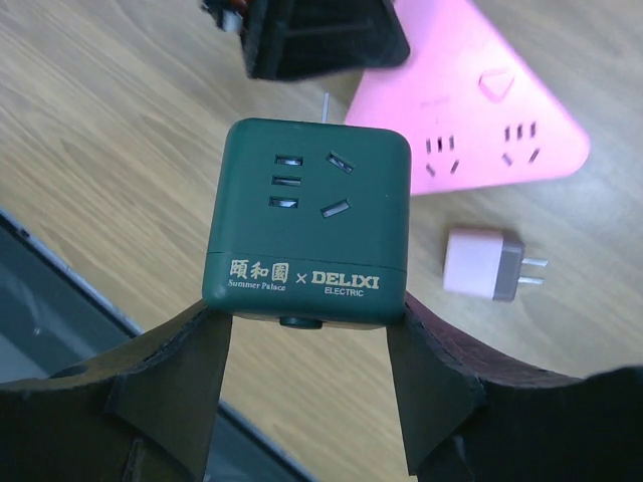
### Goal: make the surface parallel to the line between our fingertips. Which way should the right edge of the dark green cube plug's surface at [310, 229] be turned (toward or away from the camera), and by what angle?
turn it toward the camera by 2°

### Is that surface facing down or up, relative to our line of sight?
up

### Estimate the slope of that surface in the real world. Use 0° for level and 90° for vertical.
35°

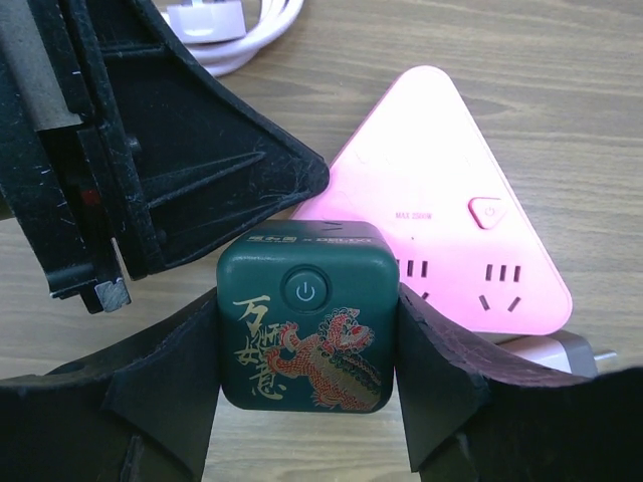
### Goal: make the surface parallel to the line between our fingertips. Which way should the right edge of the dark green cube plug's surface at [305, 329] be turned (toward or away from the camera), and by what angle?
turn it away from the camera by 1°

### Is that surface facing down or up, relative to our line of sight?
down

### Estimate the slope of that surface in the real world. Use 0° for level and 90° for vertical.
9°

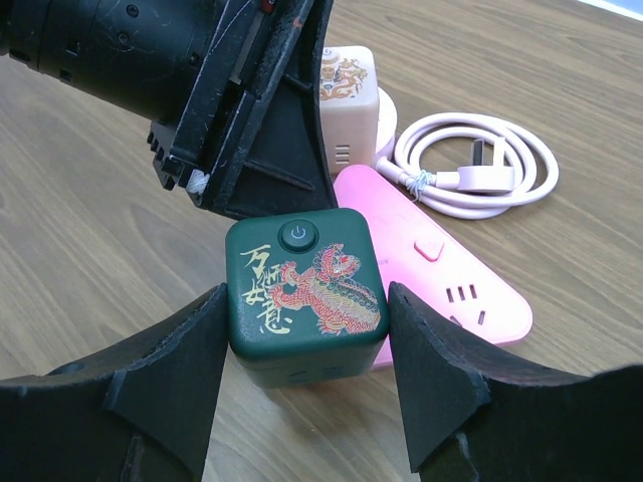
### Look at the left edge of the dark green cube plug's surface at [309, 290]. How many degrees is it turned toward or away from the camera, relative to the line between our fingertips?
toward the camera by 2°

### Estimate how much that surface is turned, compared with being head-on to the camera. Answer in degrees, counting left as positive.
0

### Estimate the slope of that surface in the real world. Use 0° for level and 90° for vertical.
7°

